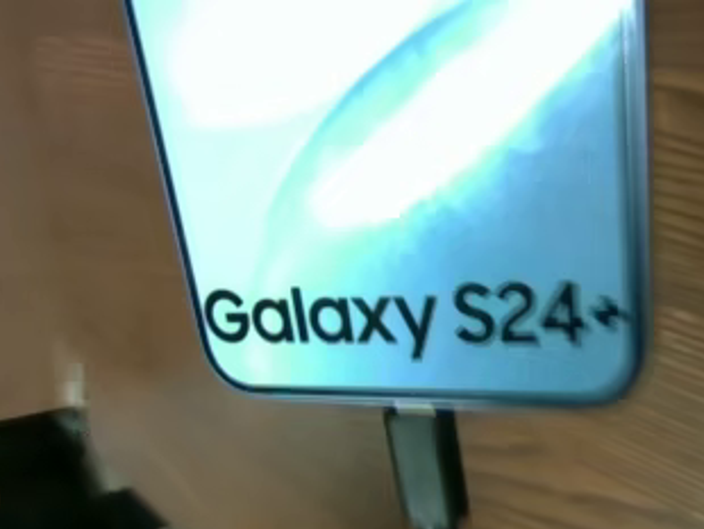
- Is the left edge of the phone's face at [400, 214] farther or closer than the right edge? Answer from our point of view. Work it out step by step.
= Normal (right, down, forward): x=-0.53, y=0.18, z=-0.83
Result: Farther.
